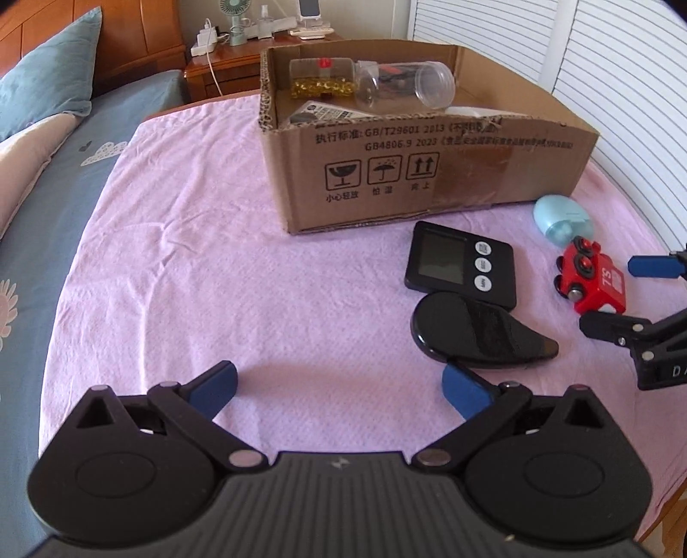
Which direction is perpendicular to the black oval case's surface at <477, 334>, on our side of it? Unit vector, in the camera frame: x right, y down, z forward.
(0.00, -0.63, -0.78)

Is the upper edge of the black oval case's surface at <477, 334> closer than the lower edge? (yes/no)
No.

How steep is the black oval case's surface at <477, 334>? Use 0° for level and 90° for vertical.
4 deg.

